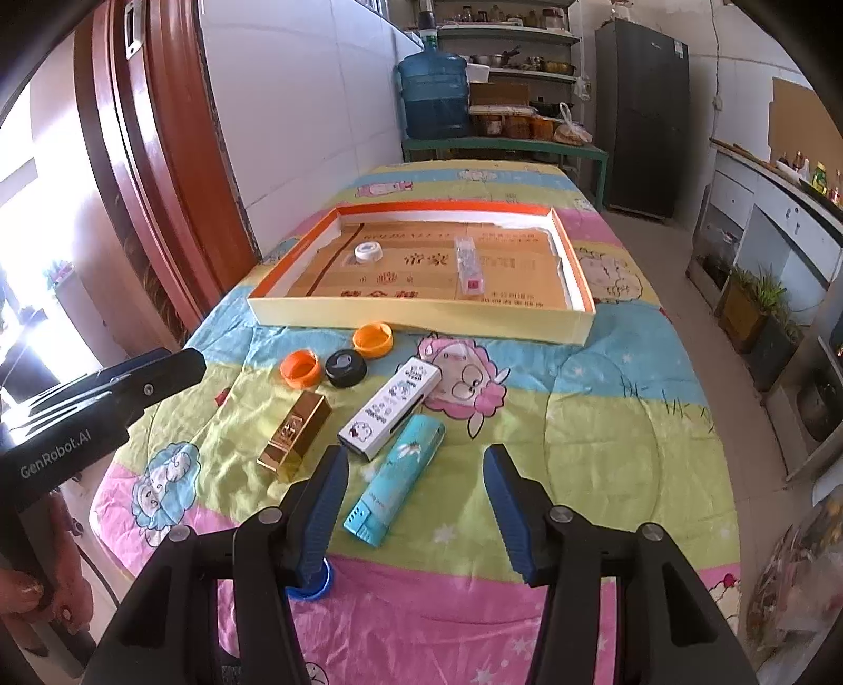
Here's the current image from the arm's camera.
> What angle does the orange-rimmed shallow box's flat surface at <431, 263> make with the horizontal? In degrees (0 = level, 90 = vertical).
1°
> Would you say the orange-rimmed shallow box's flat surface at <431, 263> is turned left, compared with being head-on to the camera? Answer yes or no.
yes
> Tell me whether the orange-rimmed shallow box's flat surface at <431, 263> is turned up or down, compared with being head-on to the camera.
up
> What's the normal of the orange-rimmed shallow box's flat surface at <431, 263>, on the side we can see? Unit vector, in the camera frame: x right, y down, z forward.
(-0.09, -0.72, -0.69)
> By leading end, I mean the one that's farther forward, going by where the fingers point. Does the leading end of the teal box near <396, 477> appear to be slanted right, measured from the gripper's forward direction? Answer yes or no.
yes
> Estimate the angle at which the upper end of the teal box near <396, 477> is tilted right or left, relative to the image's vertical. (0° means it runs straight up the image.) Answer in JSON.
{"direction": "right", "degrees": 31}
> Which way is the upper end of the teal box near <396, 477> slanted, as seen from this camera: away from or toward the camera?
away
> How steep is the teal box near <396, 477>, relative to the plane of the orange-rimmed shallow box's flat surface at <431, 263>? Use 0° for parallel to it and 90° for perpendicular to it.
0°
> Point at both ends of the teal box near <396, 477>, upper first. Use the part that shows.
<431, 416> and <359, 538>
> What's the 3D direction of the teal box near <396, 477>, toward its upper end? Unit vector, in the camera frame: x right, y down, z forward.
(0.45, -0.65, 0.61)
